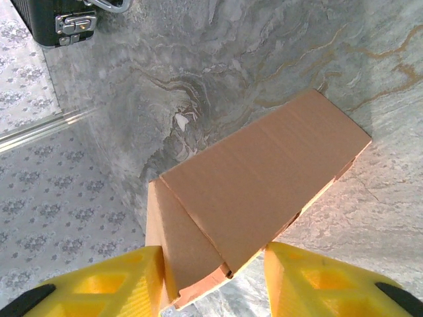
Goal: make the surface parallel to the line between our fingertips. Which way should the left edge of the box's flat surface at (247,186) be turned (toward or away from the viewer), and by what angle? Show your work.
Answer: Normal (right, down, forward): (0.17, -0.54, -0.82)
Line between the fingertips: (1.00, -0.02, -0.01)
Result: Turn it 11° away from the viewer
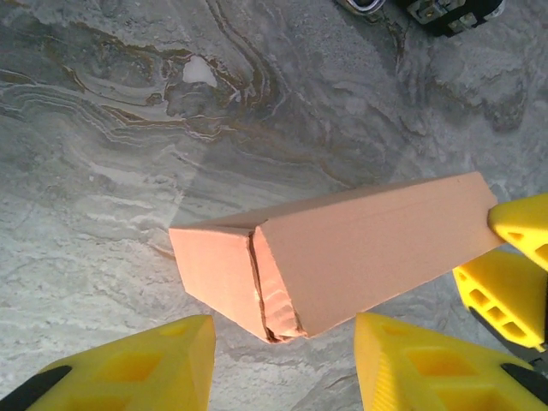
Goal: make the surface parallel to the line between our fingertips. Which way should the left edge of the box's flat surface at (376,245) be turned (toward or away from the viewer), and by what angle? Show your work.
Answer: Normal (right, down, forward): (0.48, -0.37, -0.79)
Line between the fingertips: (1.00, 0.00, -0.03)
Result: Turn it 30° away from the viewer
